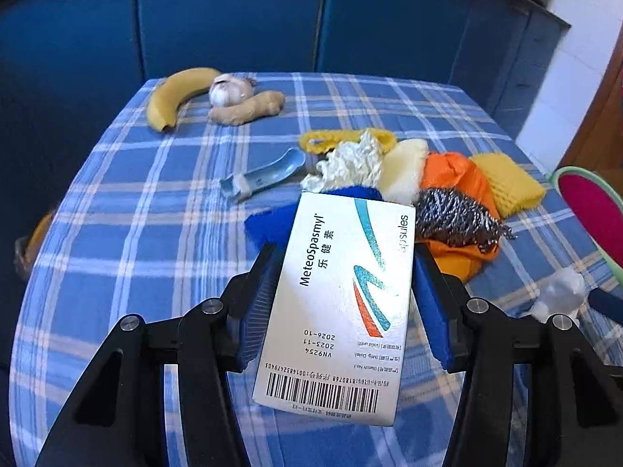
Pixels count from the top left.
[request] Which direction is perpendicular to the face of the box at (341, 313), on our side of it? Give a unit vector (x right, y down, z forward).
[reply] x=-0.08, y=-0.46, z=-0.88
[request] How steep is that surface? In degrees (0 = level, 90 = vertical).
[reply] 13°.
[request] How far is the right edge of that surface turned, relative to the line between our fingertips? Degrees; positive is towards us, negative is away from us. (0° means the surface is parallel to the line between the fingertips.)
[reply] 0
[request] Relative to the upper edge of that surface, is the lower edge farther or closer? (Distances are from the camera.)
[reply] Closer.
